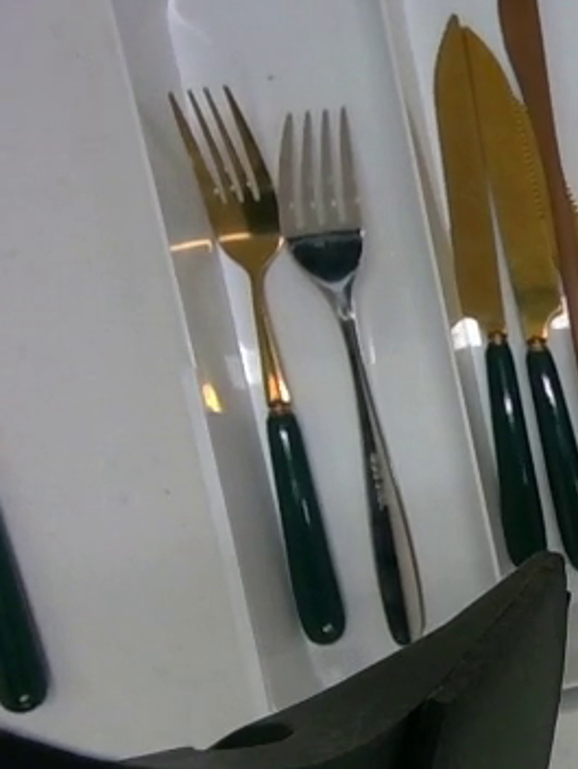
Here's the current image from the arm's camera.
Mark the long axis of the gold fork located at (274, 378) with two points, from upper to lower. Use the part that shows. (218, 88) and (326, 643)
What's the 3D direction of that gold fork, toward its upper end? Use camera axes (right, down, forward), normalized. [-0.16, -0.98, 0.09]
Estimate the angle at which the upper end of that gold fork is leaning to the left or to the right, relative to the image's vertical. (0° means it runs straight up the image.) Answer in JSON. {"direction": "left", "degrees": 11}
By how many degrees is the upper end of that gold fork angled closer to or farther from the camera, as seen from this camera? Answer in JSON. {"direction": "farther", "degrees": 6}
